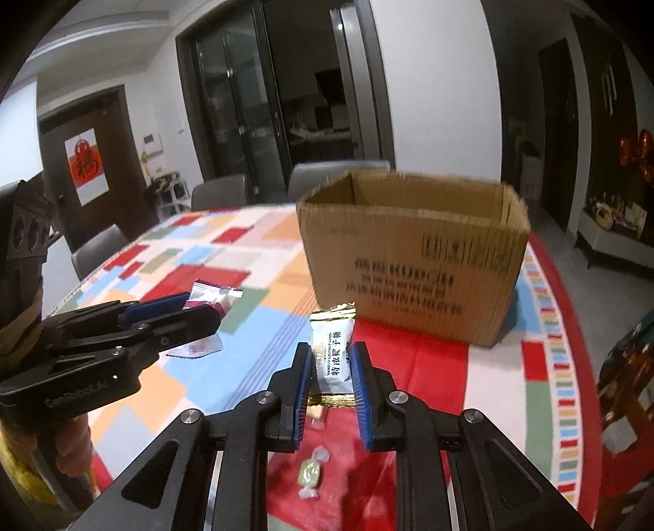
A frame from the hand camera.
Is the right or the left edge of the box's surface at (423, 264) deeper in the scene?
Left

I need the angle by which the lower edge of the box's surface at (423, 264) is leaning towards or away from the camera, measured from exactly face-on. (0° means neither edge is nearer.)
Away by 34°

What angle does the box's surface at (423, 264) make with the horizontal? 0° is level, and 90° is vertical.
89°

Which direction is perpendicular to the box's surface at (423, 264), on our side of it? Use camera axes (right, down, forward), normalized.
(-0.49, 0.55, -0.67)

